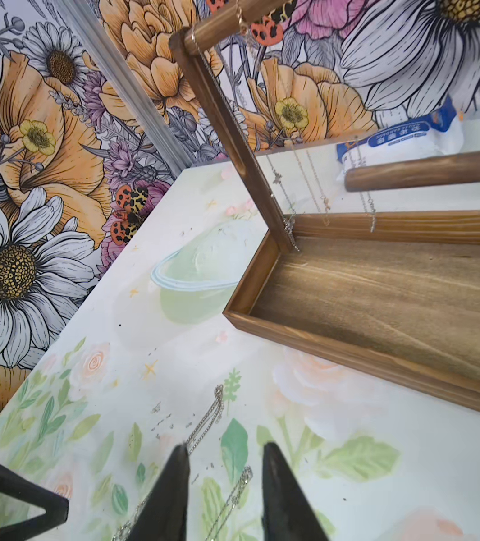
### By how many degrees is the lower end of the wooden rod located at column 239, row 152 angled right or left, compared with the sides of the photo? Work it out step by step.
Ends: lower column 290, row 251; upper column 177, row 31
Result: 27° right.

